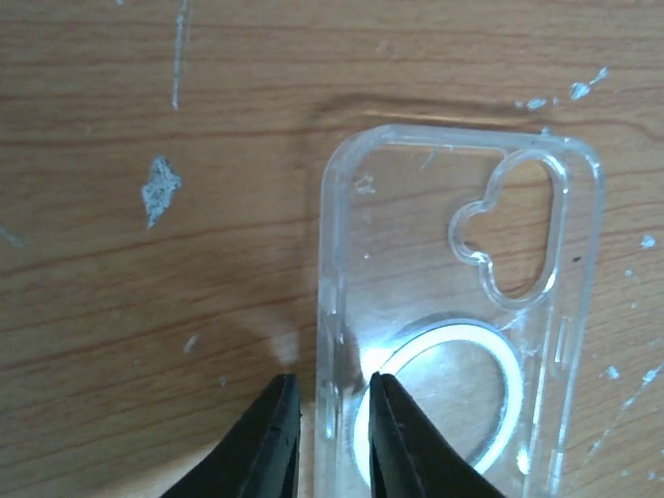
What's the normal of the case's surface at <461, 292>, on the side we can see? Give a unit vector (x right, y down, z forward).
(0.36, 0.16, -0.92)

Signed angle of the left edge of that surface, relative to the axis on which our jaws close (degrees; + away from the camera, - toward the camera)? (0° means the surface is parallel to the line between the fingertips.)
-22

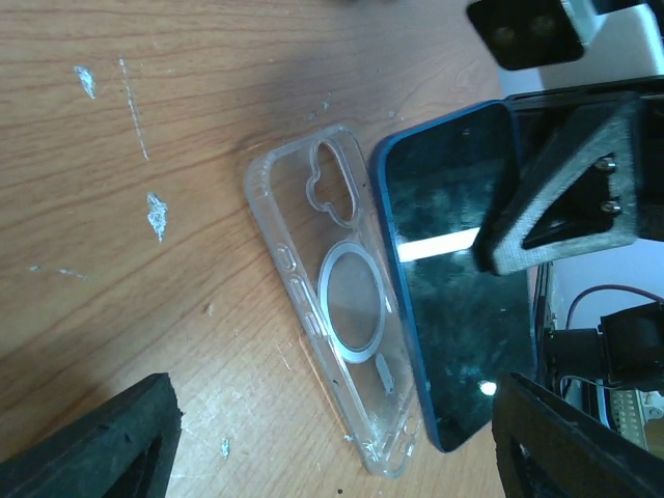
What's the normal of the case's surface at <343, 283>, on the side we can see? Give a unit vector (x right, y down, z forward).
(0.81, -0.17, -0.56)

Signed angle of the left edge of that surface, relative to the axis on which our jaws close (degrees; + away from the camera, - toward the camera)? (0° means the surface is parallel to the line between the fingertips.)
-55

